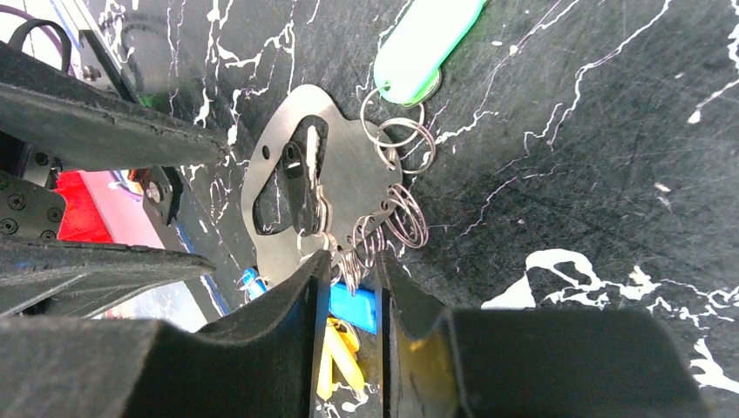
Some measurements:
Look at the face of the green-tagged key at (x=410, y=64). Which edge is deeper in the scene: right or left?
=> left
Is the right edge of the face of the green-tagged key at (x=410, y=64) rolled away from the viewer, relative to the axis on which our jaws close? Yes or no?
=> no
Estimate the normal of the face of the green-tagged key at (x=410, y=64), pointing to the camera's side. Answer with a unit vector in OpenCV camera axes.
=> (-0.66, 0.24, -0.71)
